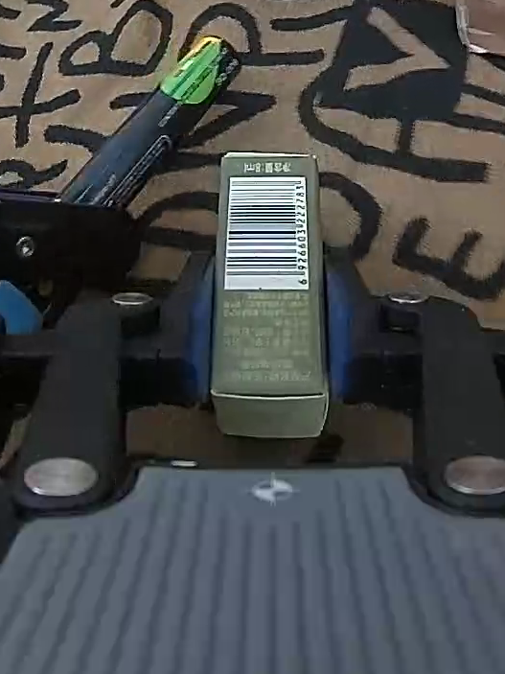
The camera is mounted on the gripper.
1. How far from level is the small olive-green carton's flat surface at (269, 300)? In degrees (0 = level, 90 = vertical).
11 degrees
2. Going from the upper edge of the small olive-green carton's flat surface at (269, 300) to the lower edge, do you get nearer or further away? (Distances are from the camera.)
Nearer
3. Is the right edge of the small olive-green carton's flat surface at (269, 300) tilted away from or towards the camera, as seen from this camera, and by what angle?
4 degrees towards
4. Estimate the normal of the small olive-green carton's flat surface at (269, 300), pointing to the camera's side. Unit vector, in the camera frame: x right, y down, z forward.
(-0.08, -0.55, -0.83)
